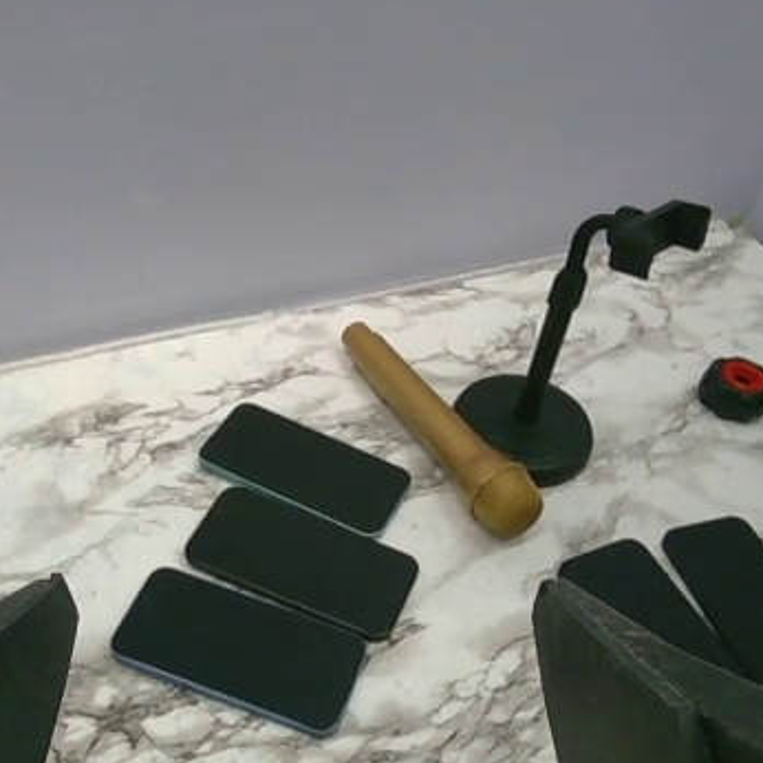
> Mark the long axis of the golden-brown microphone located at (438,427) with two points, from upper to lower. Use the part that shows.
(347,327) and (529,527)
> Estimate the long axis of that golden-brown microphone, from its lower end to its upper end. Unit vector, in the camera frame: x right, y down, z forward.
(-0.50, -0.55, 0.67)
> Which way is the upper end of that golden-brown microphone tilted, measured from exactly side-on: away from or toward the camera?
Away
